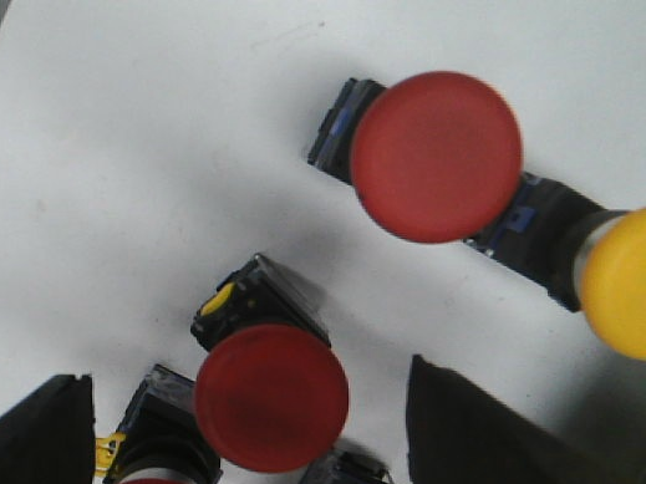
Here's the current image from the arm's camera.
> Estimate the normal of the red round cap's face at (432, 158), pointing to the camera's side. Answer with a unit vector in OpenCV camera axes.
(0.12, 0.20, -0.97)
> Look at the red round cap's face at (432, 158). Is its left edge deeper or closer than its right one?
Closer
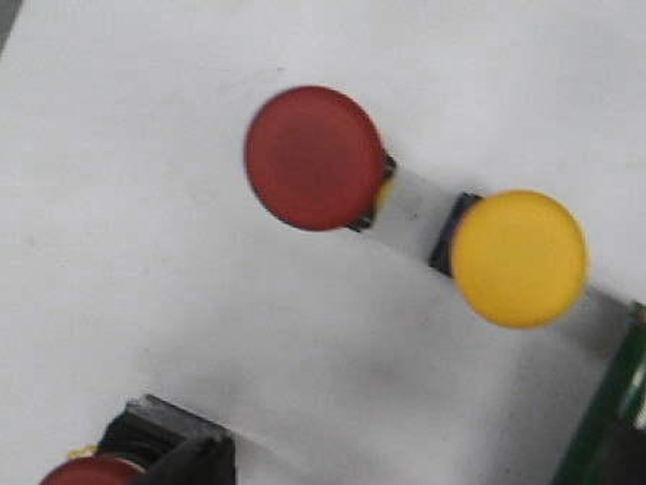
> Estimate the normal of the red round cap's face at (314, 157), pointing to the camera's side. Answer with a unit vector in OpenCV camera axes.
(-0.12, 0.03, -0.99)
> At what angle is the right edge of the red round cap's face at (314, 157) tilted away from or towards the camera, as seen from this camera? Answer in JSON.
{"direction": "towards", "degrees": 7}
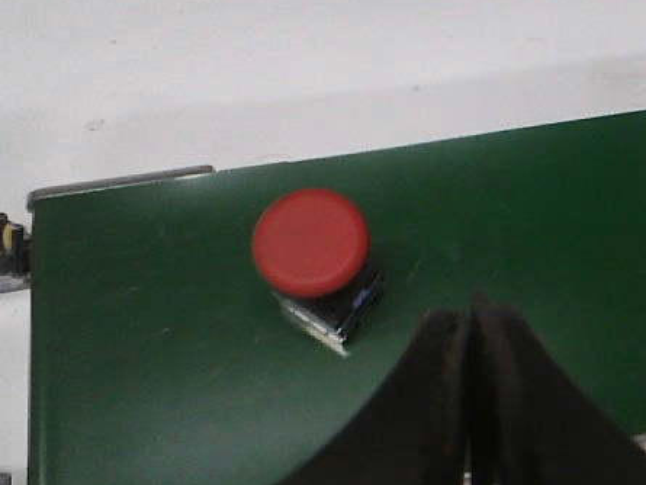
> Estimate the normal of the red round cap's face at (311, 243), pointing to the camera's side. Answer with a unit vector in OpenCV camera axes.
(-0.12, -0.29, -0.95)
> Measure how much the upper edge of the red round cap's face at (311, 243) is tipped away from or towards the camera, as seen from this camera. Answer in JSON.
{"direction": "away", "degrees": 17}
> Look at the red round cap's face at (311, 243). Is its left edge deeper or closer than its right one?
Deeper
